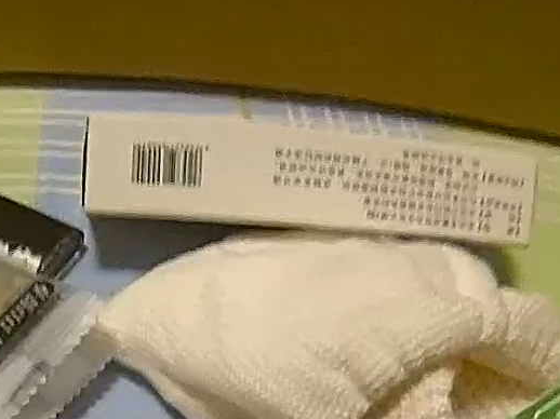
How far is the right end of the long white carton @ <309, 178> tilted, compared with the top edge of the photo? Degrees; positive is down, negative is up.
5

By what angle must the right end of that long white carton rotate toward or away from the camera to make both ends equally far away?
Turn it toward the camera by 15°

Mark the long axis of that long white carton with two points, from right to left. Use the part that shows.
<534, 206> and <82, 165>

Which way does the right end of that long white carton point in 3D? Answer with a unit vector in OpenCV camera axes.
(0.98, 0.07, 0.20)

